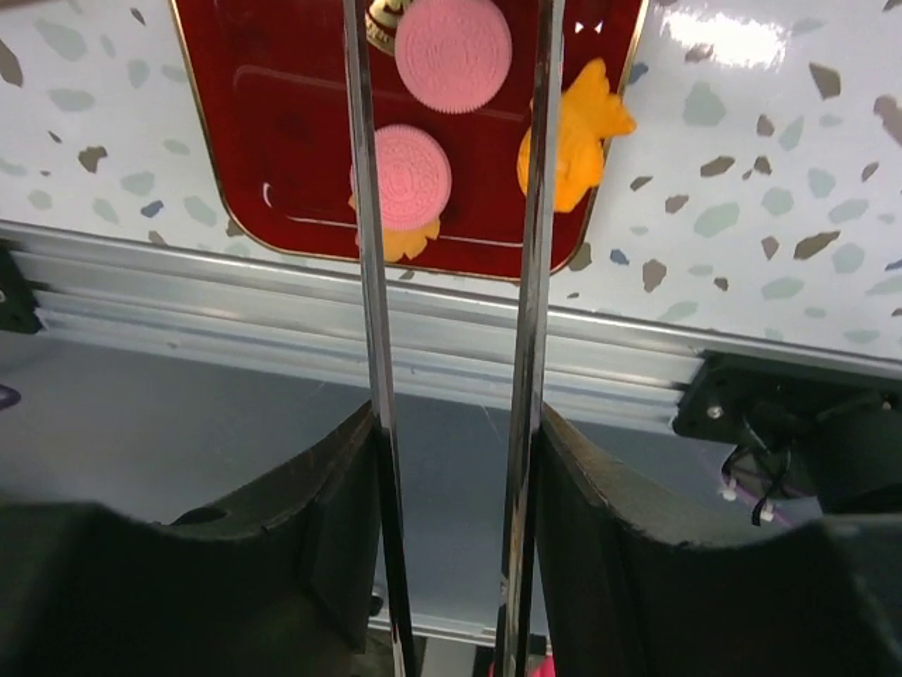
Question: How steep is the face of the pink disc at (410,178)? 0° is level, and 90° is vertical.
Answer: 23°

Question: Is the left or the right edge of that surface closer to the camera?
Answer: the right edge

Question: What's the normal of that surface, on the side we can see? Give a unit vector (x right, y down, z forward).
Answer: x=-0.20, y=0.35, z=-0.92

